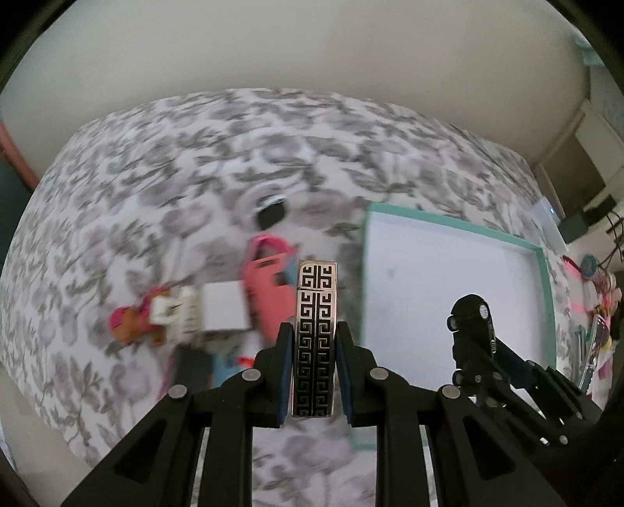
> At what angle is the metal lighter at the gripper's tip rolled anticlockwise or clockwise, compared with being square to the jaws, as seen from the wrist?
clockwise by 3°
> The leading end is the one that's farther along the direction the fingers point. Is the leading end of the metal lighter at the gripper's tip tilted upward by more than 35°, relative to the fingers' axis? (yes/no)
yes
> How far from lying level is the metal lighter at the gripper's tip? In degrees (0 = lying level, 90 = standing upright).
2°
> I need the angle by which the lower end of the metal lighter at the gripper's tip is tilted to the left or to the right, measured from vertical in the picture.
left by 3°
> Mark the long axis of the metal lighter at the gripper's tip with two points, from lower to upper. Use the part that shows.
(x=309, y=418) and (x=317, y=260)
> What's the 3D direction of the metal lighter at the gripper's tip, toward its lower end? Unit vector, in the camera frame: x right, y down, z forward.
[-0.05, 0.92, -0.39]
